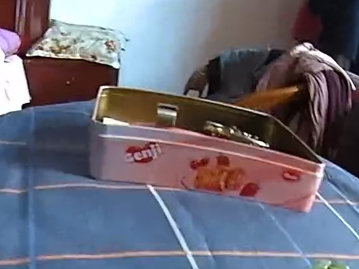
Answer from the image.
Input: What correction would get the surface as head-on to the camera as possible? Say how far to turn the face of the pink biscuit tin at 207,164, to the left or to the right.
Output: Turn it 12 degrees left.
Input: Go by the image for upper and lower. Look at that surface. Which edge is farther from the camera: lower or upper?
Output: Lower.
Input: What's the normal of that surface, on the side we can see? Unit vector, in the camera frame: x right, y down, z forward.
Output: x=0.14, y=0.26, z=-0.96
